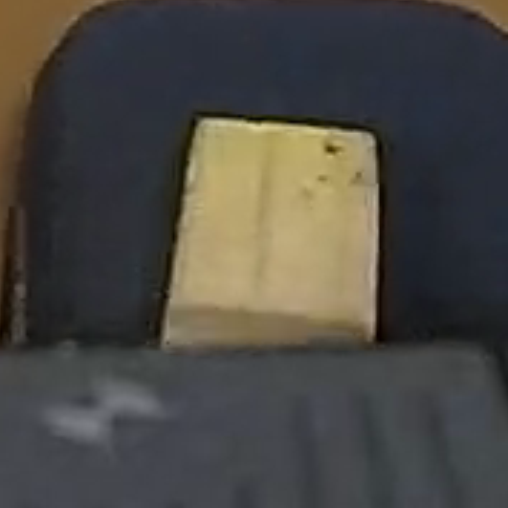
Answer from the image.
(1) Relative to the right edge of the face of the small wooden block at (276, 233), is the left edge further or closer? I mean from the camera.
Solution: closer
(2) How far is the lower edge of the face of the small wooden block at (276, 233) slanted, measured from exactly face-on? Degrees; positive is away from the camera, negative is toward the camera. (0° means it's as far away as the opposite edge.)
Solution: -43
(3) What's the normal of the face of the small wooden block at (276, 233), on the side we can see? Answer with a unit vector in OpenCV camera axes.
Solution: [0.14, -0.66, -0.73]
